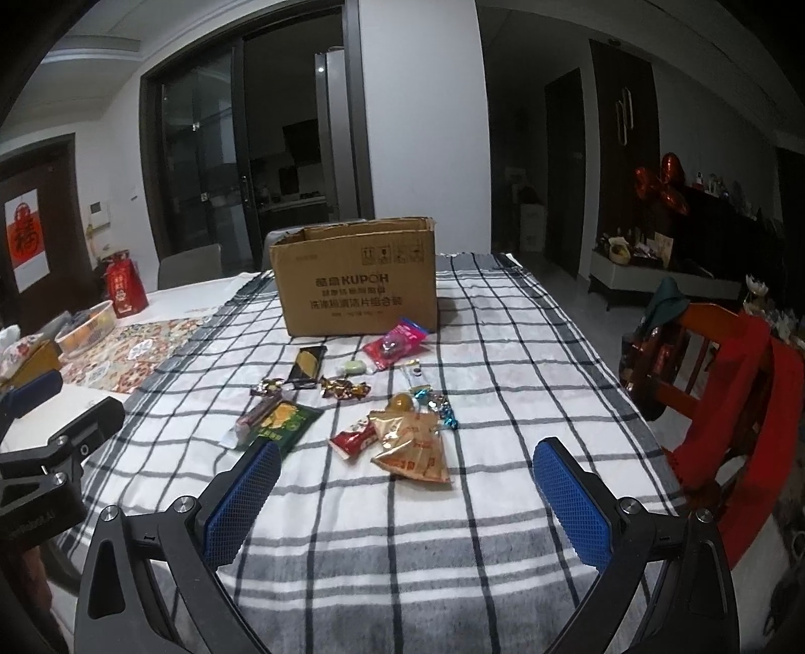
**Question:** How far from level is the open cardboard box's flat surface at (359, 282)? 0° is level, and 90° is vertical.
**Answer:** 90°

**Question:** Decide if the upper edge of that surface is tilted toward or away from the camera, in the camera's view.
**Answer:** Toward

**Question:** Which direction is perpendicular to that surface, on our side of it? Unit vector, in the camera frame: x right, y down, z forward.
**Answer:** x=-0.07, y=0.48, z=-0.87

